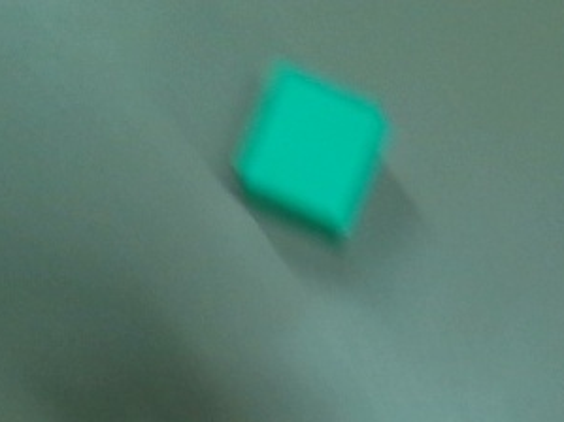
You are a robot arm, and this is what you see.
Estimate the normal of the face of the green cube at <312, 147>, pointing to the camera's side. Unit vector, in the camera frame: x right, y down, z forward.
(-0.06, -0.24, -0.97)

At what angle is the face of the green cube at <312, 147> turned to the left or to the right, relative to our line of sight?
1° to the left

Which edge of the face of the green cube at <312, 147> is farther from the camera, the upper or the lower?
the upper edge

